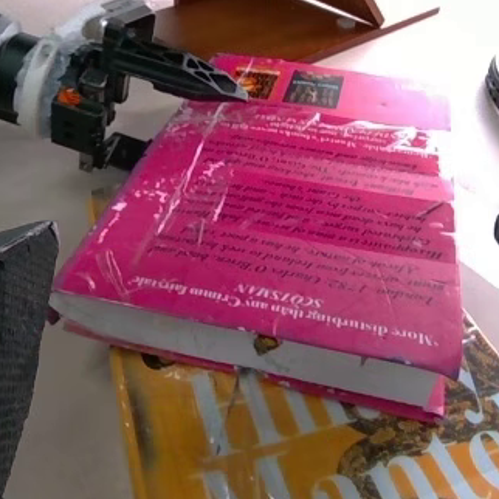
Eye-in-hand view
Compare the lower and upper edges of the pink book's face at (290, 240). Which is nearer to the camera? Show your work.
Normal (right, down, forward): [0.03, -0.73, -0.68]
Result: the lower edge

